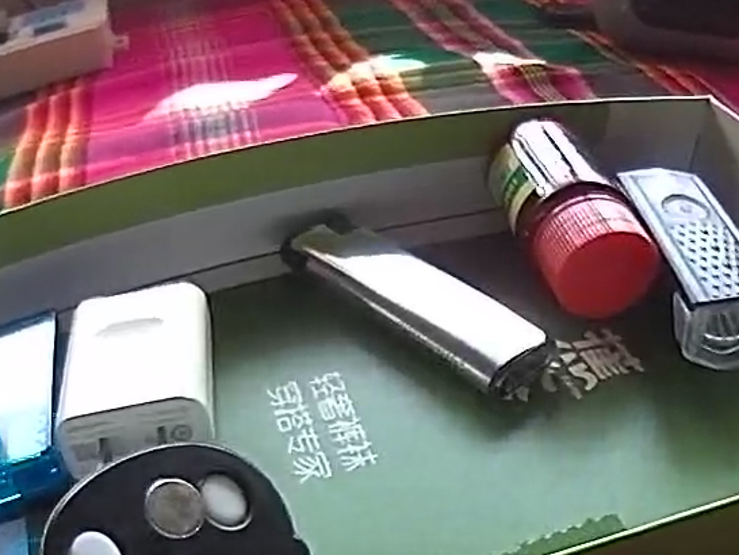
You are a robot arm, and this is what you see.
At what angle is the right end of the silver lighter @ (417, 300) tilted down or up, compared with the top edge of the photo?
Down by 32°.

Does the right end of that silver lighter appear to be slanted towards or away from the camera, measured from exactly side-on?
Towards.

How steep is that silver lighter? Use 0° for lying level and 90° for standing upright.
1°.

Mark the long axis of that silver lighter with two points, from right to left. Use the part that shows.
(538, 378) and (296, 225)

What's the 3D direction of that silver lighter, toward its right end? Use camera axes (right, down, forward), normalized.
x=0.65, y=0.42, z=-0.63

